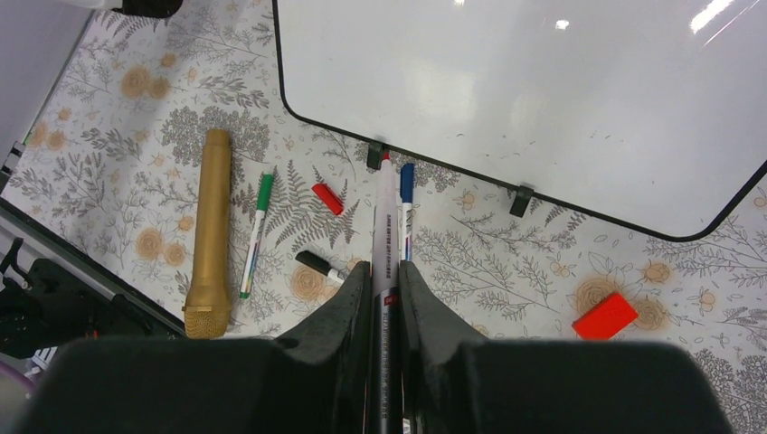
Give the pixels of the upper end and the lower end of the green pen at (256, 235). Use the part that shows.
(268, 174) and (244, 299)
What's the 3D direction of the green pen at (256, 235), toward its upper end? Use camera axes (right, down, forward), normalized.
x=0.16, y=-0.98, z=0.10
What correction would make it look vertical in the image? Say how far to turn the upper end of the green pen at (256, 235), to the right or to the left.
Turn it left by 11 degrees
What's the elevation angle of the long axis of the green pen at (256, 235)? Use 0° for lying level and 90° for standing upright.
1 degree
